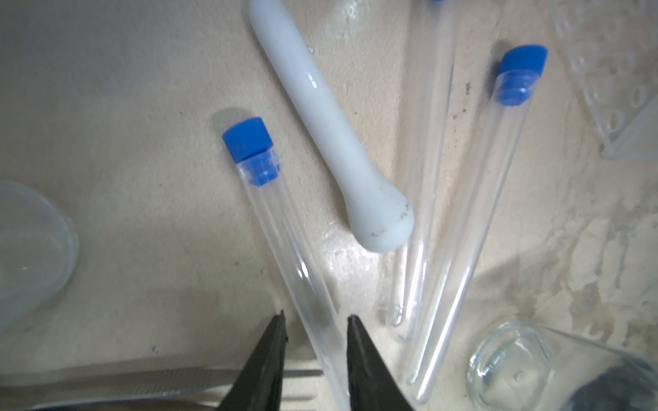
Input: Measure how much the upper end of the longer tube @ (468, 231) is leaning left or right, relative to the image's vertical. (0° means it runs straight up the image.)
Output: 18 degrees right
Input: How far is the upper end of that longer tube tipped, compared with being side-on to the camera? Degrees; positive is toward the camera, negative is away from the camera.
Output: 1
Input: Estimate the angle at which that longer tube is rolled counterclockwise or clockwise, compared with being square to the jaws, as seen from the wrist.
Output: 18 degrees clockwise
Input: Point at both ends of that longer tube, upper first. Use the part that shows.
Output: (528, 45) and (413, 399)
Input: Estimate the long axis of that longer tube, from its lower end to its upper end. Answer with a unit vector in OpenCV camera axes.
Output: [0.29, -0.95, -0.08]
